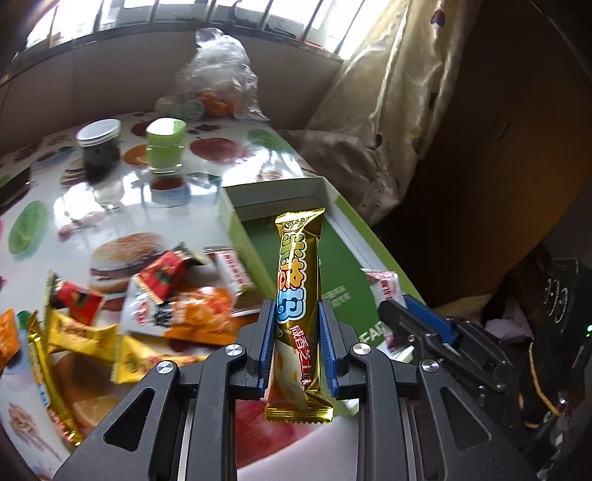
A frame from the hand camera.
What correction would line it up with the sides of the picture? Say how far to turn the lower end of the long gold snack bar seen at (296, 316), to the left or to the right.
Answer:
Turn it 2° to the right
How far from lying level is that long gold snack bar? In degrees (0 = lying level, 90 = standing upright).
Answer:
7°
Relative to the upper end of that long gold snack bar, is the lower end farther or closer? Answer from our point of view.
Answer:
Closer
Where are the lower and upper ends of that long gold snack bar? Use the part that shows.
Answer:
(292, 422) and (300, 208)
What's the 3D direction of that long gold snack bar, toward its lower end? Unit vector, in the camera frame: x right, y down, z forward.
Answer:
(-0.03, 0.82, -0.56)
